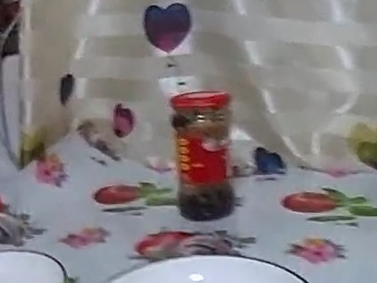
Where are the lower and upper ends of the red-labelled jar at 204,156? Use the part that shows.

206,220 and 202,91

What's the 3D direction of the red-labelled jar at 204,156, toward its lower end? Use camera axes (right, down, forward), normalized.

x=0.05, y=0.97, z=0.25

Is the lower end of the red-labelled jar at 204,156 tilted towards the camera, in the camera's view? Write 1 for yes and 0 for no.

0

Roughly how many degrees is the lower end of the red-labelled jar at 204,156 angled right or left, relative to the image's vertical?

Right by 2°

